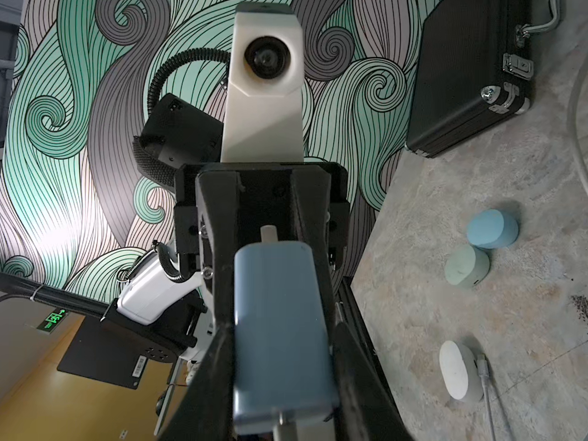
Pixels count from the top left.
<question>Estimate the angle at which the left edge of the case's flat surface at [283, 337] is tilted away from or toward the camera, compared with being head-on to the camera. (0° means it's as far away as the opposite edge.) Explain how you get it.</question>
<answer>Normal (right, down, forward): [0.10, -0.54, -0.84]
Result: Toward the camera by 5 deg</answer>
